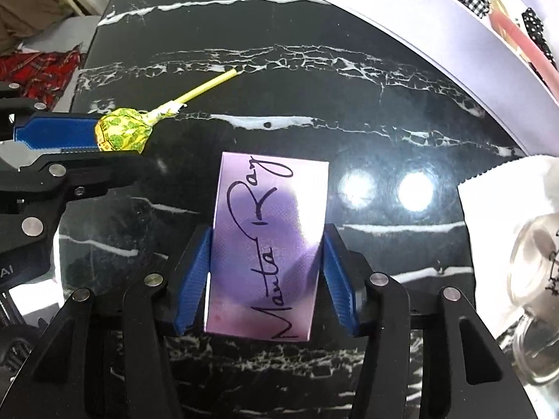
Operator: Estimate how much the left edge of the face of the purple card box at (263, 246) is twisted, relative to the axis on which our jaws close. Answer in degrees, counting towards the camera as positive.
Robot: -1
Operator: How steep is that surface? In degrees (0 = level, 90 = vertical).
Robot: 5 degrees
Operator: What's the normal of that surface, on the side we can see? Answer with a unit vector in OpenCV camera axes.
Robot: (0.04, -0.03, -1.00)
